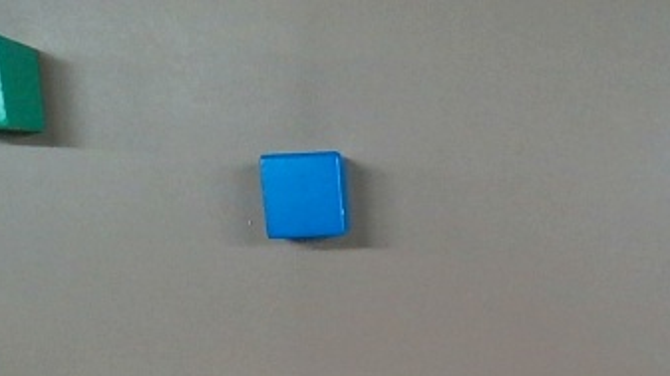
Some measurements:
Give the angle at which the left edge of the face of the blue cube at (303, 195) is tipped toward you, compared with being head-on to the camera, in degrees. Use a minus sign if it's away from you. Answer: -10
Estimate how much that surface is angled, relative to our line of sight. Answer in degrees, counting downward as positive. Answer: 0
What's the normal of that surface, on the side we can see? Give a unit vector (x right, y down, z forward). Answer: (-0.14, -0.01, -0.99)
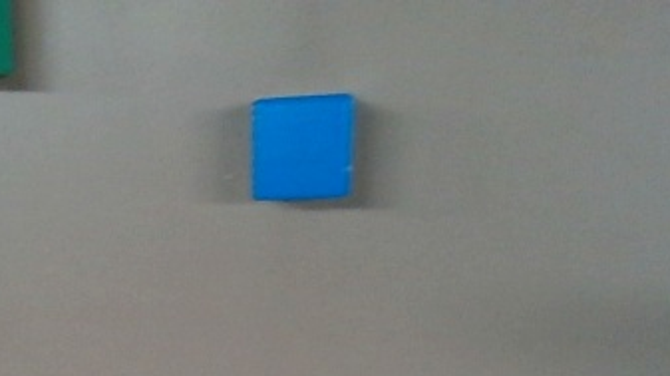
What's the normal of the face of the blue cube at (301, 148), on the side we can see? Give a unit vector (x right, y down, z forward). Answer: (-0.05, 0.09, -0.99)
